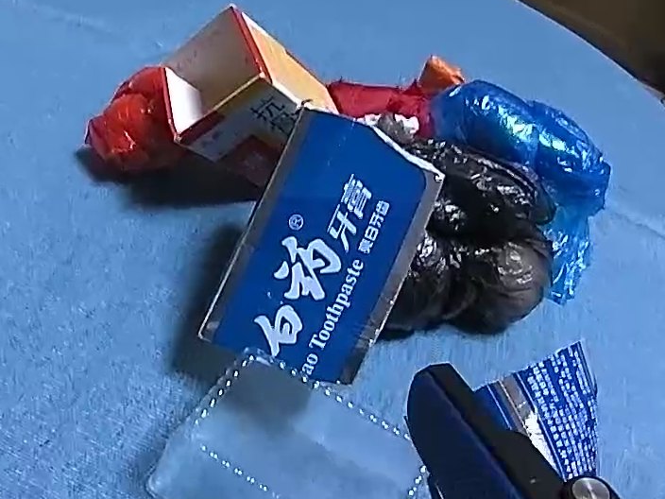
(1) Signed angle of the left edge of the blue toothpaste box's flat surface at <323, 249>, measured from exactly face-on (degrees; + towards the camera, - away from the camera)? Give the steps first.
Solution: Normal (right, down, forward): [-0.08, -0.12, -0.99]
Result: -6
